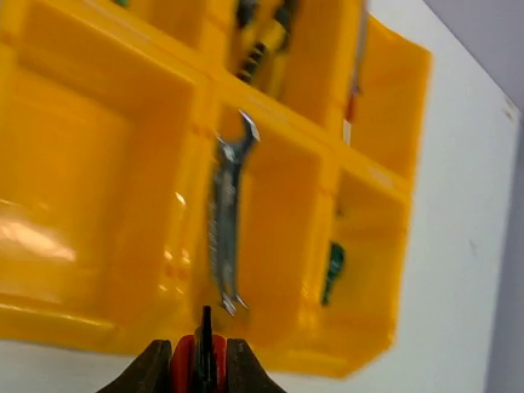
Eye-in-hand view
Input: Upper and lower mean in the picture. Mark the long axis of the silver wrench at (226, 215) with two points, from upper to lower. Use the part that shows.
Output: (234, 110) and (219, 313)
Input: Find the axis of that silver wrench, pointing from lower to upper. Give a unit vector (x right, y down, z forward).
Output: x=0.10, y=-0.93, z=-0.36
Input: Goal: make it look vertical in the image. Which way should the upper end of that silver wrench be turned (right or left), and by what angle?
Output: turn it 4 degrees left
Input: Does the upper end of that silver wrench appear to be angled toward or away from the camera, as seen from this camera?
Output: toward
